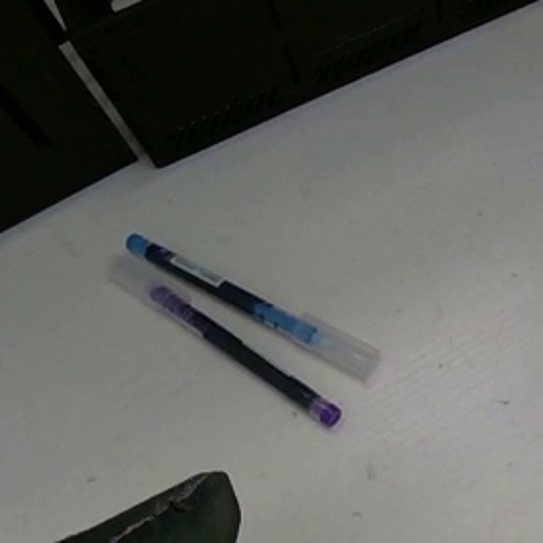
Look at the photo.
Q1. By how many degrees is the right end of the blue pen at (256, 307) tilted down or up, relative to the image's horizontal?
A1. Down by 27 degrees

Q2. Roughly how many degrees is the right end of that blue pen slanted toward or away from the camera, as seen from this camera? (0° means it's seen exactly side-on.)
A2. Toward by 28 degrees

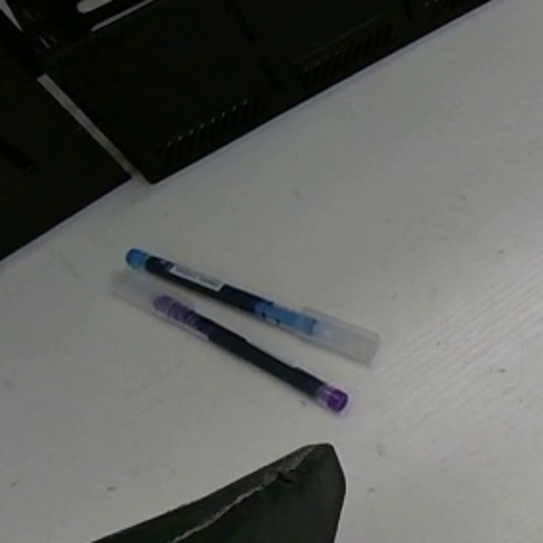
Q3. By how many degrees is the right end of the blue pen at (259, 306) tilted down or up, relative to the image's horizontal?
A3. Down by 21 degrees

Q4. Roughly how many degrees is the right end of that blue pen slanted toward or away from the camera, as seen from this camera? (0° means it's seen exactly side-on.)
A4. Toward by 31 degrees

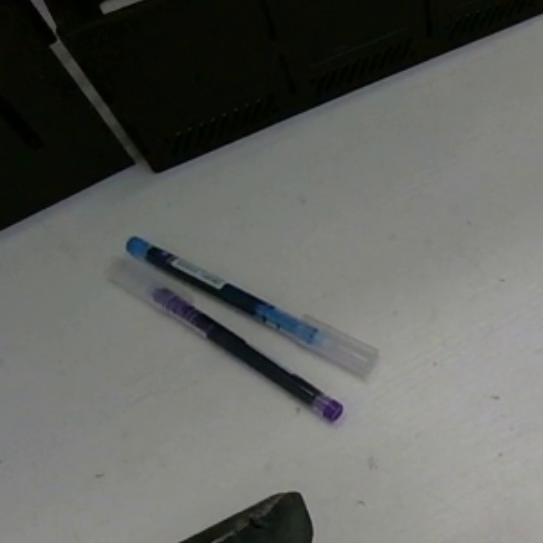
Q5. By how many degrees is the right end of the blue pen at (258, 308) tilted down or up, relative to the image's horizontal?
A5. Down by 27 degrees

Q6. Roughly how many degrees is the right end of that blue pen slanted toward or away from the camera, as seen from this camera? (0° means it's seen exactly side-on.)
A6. Toward by 26 degrees

